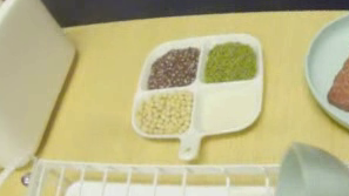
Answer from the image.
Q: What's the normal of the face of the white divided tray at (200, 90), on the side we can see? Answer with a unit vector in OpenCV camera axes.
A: (-0.28, -0.63, -0.72)
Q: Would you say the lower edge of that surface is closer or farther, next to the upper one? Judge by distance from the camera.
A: closer
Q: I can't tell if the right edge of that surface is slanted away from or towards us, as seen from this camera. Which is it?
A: towards us
